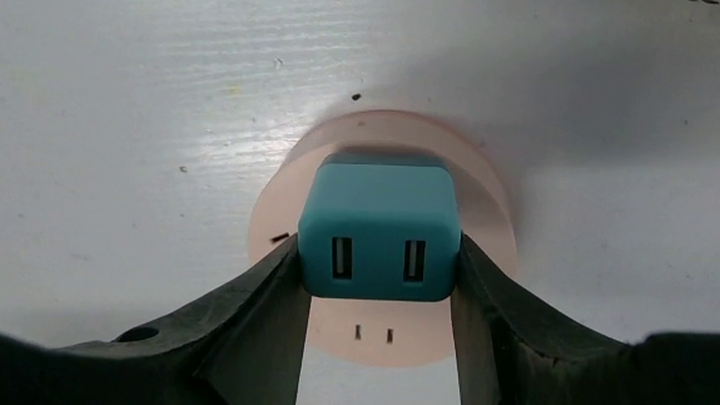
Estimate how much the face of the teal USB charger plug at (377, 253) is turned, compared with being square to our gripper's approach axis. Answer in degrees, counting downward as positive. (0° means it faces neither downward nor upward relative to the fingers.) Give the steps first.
Normal (right, down, forward): (-0.08, 0.36, -0.93)
Fingers: (0.06, -0.79, 0.61)
Result: -31
